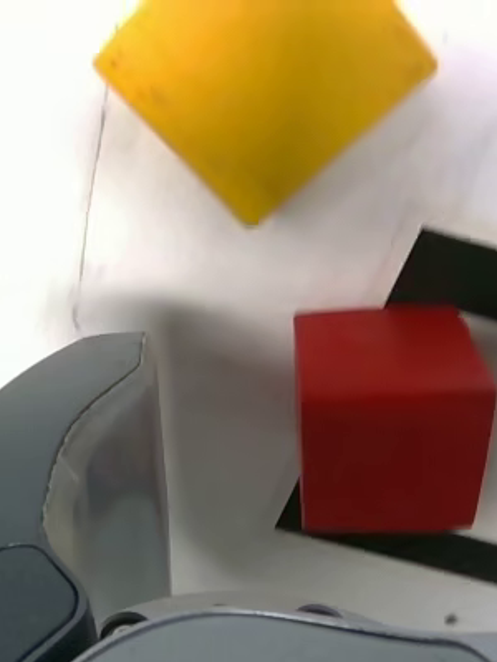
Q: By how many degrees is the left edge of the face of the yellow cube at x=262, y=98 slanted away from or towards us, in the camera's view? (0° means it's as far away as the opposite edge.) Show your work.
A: Normal (right, down, forward): (-0.01, 0.48, -0.88)
Result: Towards us by 1 degree.
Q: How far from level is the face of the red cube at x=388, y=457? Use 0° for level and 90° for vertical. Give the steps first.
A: Normal (right, down, forward): (0.02, 0.44, -0.90)
Up: (0.00, 0.47, -0.88)
Result: 2 degrees.
